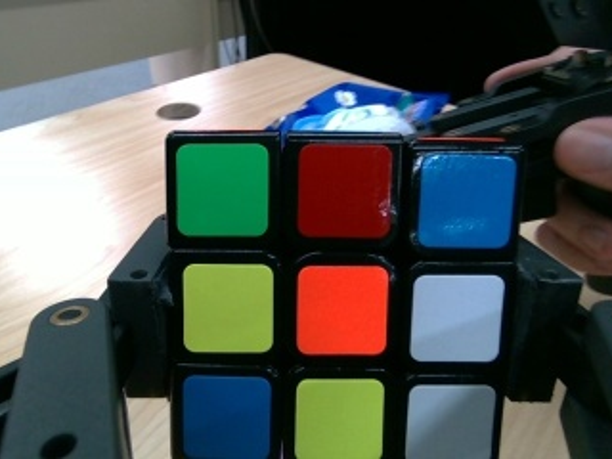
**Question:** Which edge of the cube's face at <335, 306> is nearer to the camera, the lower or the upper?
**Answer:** The upper edge.

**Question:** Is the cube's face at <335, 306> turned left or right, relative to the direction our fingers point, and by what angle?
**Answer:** 2° left.

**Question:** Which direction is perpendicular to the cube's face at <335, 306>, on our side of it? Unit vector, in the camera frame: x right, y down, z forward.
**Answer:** (0.03, 0.10, -0.99)

